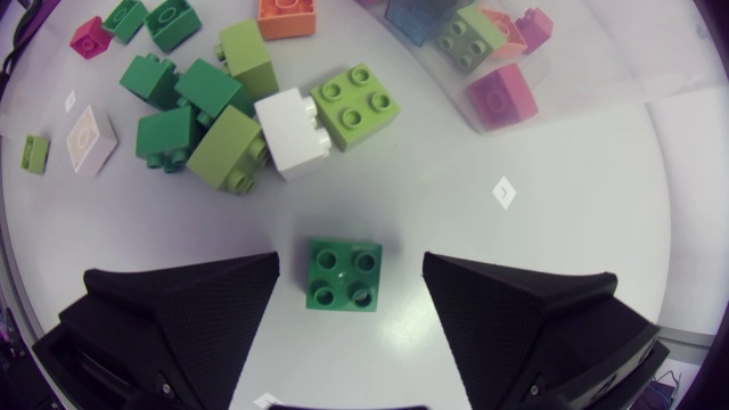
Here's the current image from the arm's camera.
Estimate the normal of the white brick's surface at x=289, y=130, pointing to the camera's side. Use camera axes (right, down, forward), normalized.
(0.19, -0.03, -0.98)
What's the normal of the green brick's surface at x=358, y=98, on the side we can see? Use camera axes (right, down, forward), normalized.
(0.14, -0.03, -0.99)
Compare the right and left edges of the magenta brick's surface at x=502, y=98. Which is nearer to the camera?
the right edge
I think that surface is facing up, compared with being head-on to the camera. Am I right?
nope
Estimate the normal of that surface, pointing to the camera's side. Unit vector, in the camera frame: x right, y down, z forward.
(-0.76, 0.65, -0.05)
